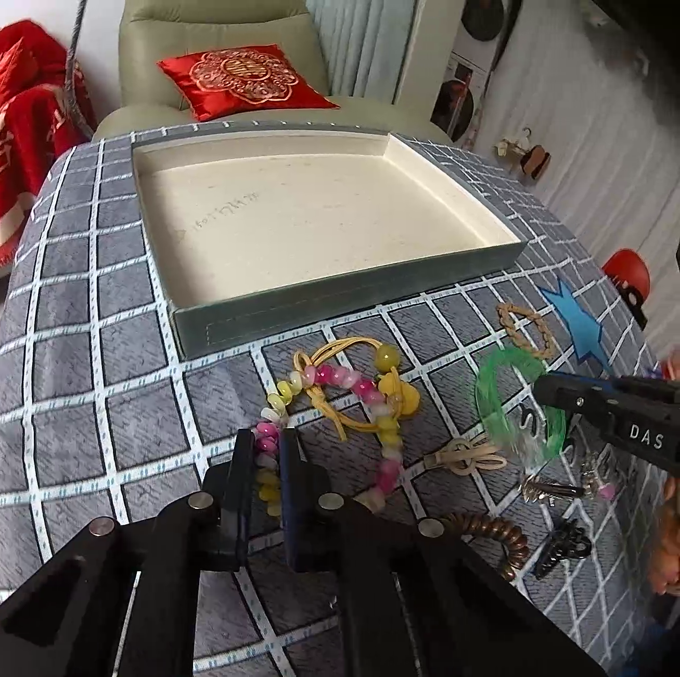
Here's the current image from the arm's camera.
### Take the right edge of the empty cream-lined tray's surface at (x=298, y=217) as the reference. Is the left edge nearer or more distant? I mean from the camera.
nearer

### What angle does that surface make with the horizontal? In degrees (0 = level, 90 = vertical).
0 deg

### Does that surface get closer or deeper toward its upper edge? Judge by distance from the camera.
deeper

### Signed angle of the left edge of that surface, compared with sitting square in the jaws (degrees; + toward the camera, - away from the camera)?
5

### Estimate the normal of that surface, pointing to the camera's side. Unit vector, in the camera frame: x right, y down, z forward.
(0.28, -0.57, -0.77)

